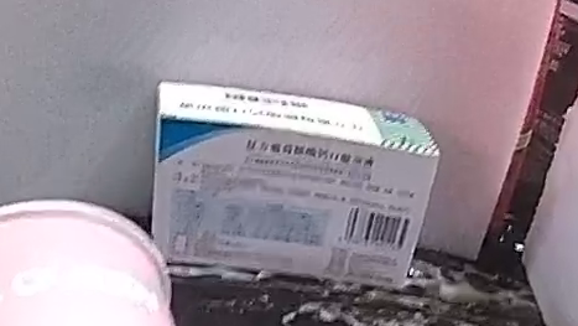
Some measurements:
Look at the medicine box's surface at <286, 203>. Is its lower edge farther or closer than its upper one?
farther

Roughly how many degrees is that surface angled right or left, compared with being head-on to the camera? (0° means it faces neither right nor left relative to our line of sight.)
right by 8 degrees

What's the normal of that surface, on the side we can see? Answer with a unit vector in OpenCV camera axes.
[0.12, 0.42, -0.90]

